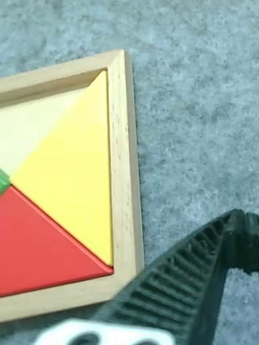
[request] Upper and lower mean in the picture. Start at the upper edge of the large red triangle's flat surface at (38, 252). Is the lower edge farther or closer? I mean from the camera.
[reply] closer
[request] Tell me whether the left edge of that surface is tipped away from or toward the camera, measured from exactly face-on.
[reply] away from the camera
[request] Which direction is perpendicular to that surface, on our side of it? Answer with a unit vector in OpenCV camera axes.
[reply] [-0.47, -0.28, -0.84]
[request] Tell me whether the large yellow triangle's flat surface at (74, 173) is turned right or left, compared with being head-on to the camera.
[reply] left
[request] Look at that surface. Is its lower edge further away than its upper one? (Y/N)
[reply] N
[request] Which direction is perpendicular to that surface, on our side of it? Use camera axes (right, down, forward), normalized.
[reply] [-0.46, -0.29, -0.84]
